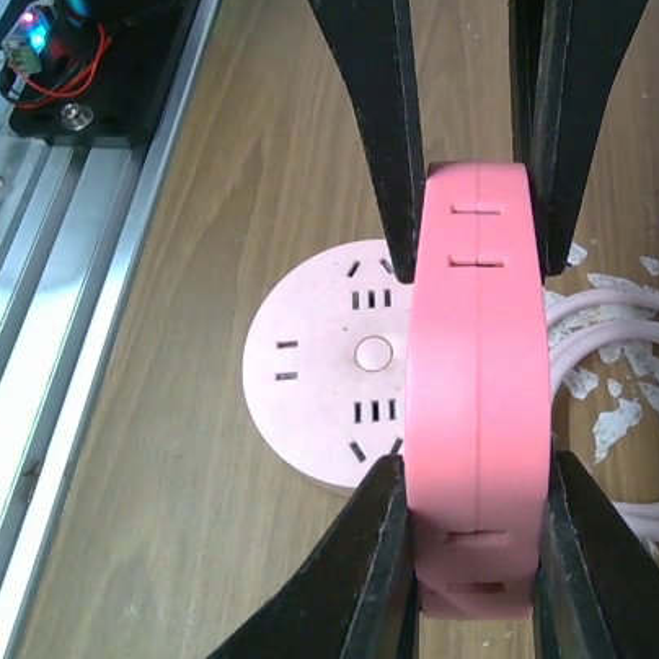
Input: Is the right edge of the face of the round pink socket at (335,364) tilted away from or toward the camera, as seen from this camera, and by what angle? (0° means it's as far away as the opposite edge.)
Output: Toward the camera by 11 degrees
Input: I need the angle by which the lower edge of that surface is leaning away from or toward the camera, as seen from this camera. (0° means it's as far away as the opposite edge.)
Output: Toward the camera by 18 degrees
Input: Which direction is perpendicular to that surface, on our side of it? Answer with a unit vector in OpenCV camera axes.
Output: (-0.18, -0.35, -0.92)
